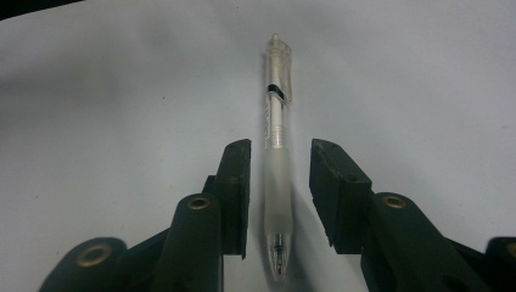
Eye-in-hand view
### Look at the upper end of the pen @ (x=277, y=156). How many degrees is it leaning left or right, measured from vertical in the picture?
0°

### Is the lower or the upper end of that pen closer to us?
the lower end

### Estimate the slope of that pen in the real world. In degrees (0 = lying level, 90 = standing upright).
1°

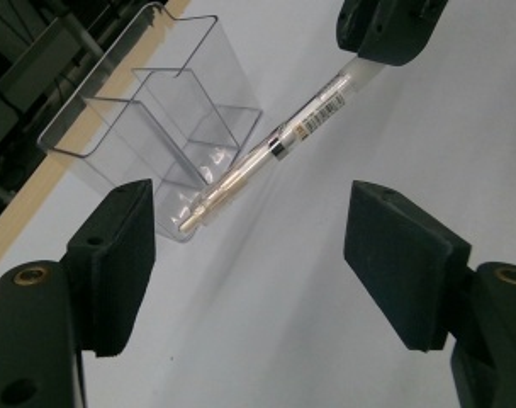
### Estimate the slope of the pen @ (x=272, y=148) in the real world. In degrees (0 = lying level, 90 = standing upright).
8°

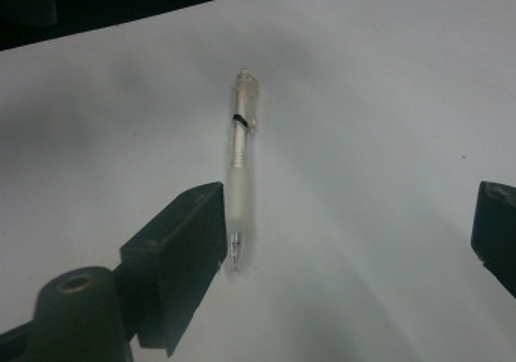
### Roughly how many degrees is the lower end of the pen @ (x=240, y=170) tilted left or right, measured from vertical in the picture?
left by 4°

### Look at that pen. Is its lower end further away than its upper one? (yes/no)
no

